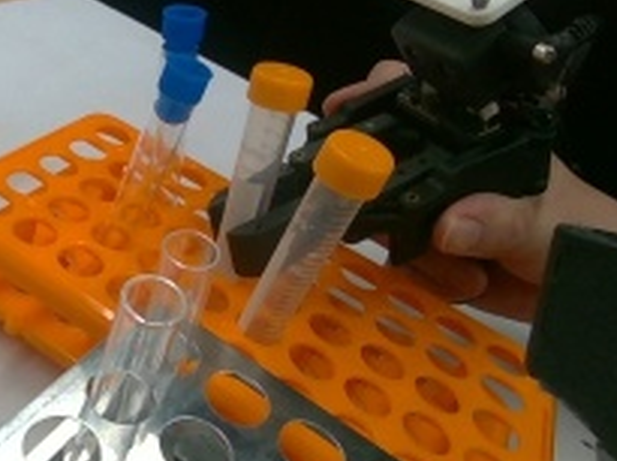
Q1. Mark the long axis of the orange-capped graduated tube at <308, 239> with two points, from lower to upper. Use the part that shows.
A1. <250, 338> and <368, 136>

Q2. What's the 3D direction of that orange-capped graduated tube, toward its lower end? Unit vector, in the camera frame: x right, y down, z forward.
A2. [-0.39, 0.71, 0.59]

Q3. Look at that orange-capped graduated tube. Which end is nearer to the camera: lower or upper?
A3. upper

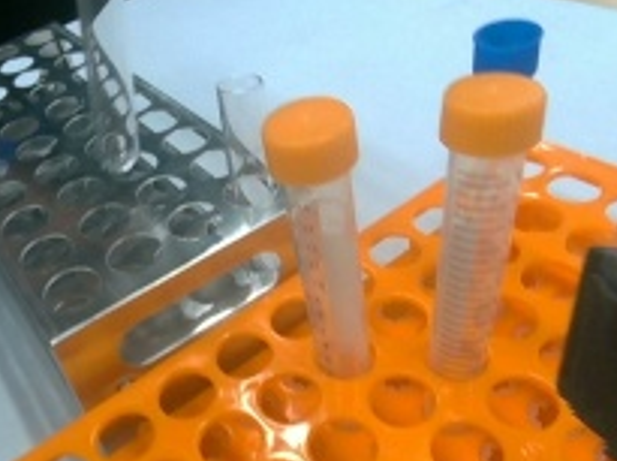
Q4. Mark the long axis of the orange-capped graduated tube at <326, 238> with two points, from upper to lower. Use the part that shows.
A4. <302, 99> and <350, 376>

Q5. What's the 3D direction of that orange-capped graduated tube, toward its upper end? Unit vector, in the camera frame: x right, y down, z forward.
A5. [-0.15, -0.73, -0.67]

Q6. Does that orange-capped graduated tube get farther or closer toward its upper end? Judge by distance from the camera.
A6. closer

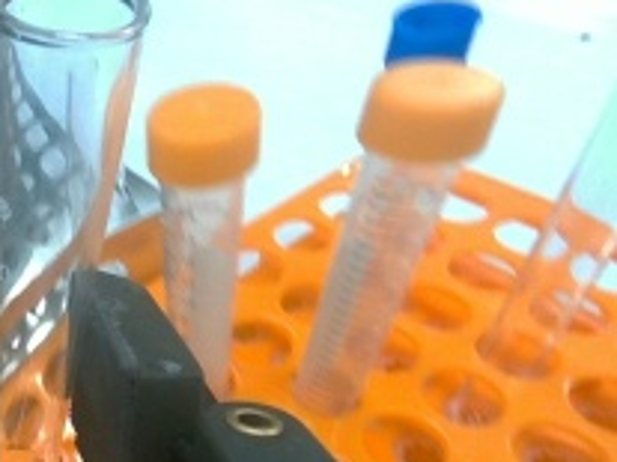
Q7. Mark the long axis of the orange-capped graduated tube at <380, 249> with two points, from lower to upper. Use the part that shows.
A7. <320, 413> and <450, 61>

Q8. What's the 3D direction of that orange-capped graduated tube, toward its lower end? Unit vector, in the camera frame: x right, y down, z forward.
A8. [-0.16, 0.78, 0.60]

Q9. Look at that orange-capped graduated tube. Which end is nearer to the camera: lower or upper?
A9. upper

